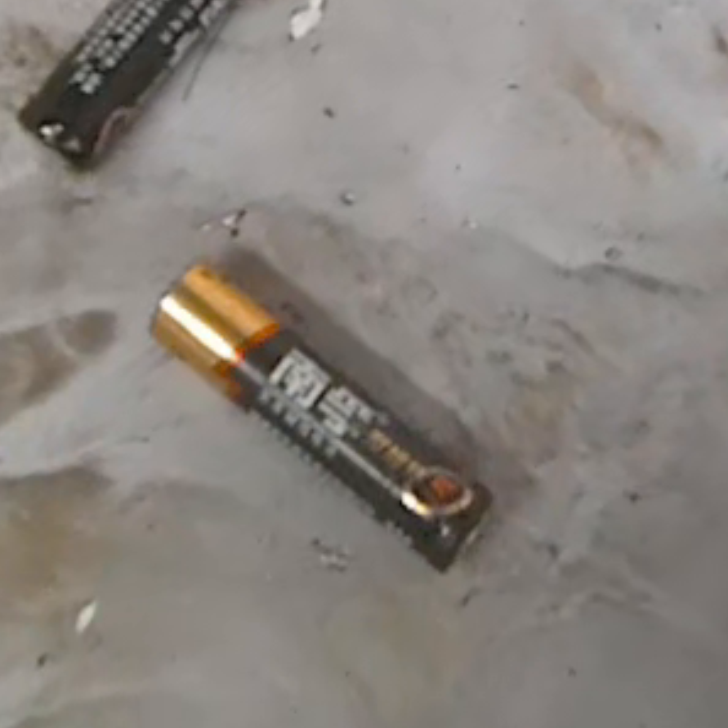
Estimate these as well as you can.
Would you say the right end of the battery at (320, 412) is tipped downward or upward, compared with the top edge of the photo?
Downward
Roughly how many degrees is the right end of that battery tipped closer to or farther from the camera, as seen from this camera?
7 deg closer to the camera
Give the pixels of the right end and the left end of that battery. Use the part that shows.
(472, 536) and (168, 288)
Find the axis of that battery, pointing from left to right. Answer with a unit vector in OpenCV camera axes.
(0.79, 0.60, -0.12)
